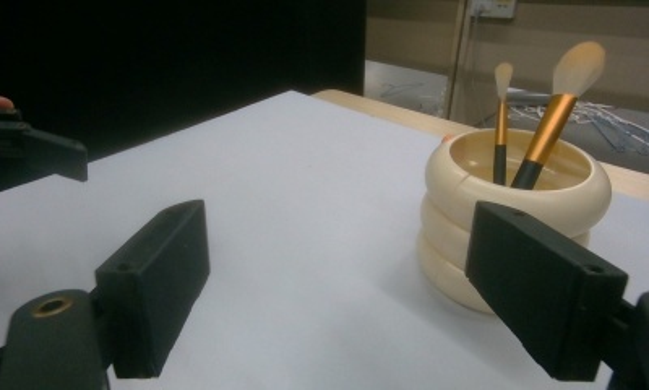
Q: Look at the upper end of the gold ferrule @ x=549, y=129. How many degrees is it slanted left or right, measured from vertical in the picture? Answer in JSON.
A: {"direction": "right", "degrees": 26}
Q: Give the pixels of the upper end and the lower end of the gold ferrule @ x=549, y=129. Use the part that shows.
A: x=566, y=93 and x=533, y=161
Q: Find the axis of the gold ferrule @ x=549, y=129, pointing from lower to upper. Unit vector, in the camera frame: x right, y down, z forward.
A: [0.35, -0.92, -0.15]
